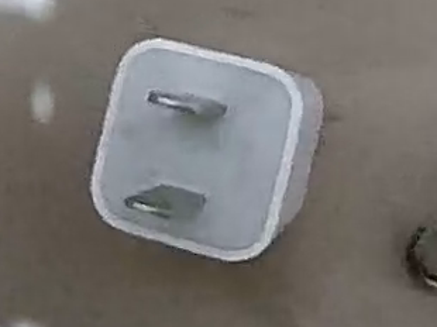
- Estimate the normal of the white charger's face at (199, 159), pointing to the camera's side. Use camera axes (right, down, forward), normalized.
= [-0.20, 0.09, -0.98]
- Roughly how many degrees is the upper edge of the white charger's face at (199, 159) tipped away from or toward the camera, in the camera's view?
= toward by 5 degrees
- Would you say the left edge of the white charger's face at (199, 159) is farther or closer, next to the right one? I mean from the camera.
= farther
